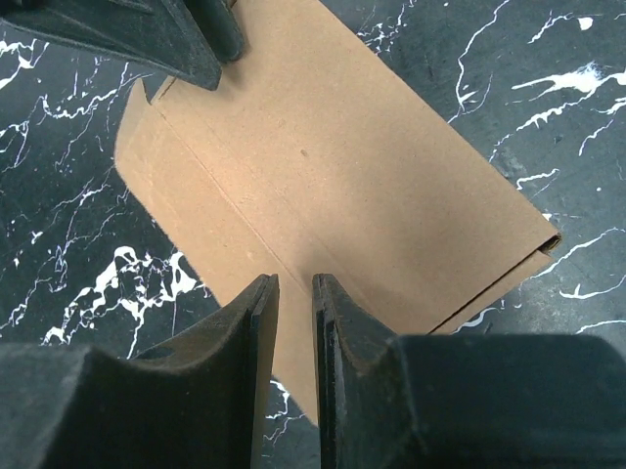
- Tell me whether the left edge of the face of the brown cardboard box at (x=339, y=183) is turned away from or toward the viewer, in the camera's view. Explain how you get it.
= Normal (right, down, forward): x=-0.38, y=0.03, z=-0.93
Result: away
